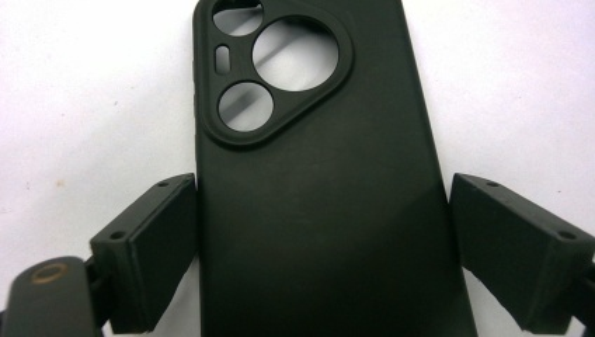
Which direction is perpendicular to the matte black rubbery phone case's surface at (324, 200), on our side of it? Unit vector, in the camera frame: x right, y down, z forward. (0.00, -0.21, -0.98)
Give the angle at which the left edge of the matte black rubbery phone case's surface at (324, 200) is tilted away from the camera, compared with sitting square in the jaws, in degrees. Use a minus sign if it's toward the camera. 0
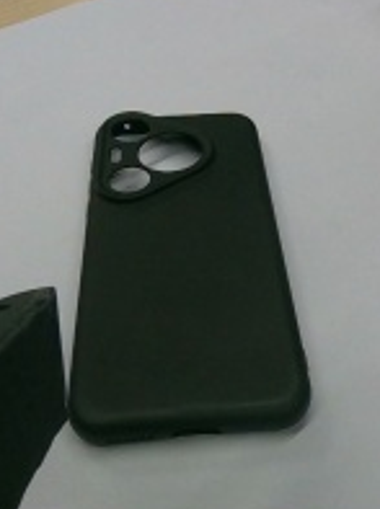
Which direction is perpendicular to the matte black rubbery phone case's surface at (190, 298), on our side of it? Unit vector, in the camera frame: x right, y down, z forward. (-0.05, -0.68, -0.73)
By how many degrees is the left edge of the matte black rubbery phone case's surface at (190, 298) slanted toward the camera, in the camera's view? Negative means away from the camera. -4
